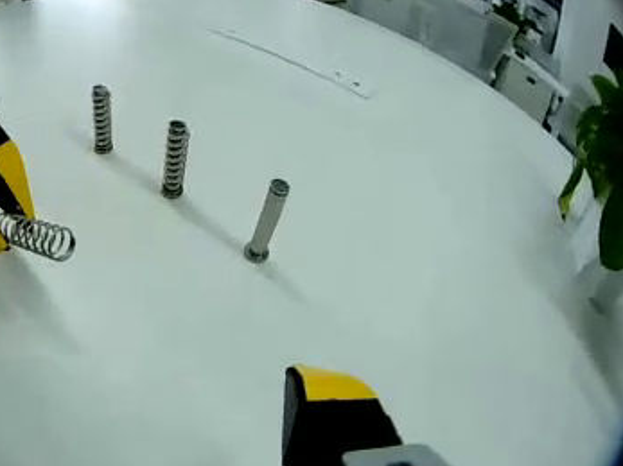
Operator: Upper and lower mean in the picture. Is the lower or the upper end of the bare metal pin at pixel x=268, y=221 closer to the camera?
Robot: Upper.
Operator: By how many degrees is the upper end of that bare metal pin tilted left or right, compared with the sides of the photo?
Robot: 20° right.
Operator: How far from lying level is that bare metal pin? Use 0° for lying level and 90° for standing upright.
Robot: 89°.
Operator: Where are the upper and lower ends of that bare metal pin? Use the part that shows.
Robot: x=282, y=179 and x=252, y=261
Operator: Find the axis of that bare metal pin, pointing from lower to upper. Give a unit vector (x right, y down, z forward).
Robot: (0.34, -0.68, -0.65)
